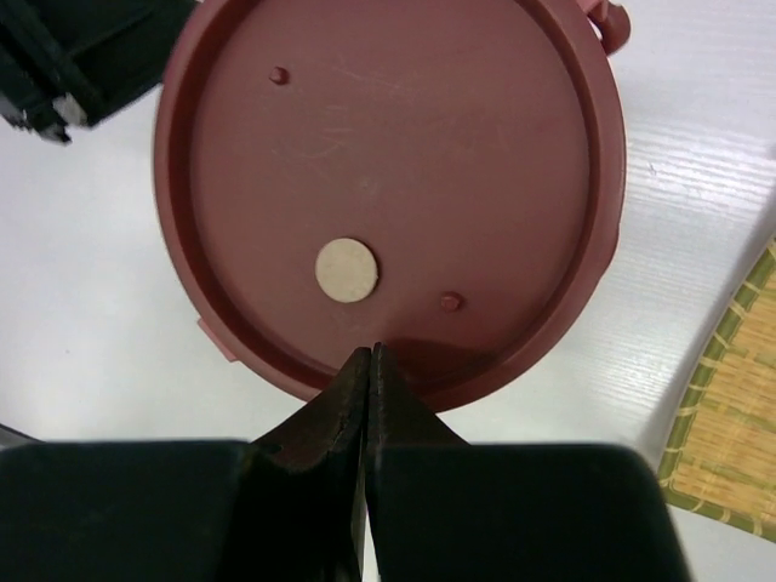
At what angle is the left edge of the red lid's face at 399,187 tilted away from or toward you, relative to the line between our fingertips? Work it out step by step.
Normal (right, down, forward): x=-0.31, y=0.20, z=-0.93
Line between the fingertips: x=1.00, y=-0.01, z=-0.01
Result: 17 degrees away.
